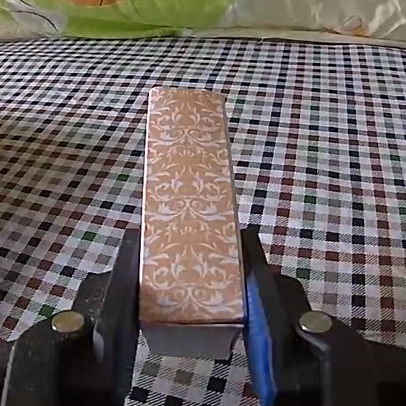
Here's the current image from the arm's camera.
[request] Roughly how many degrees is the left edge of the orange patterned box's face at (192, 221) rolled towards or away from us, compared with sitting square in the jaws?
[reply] Towards by 1°.
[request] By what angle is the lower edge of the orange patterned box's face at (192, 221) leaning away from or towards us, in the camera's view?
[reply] Towards by 29°.
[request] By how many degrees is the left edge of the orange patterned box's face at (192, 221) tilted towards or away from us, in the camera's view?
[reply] Towards by 2°.
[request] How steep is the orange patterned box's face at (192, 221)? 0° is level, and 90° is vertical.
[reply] 15°.
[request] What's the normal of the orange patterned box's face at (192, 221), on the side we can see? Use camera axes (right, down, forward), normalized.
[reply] (0.05, -0.53, -0.85)
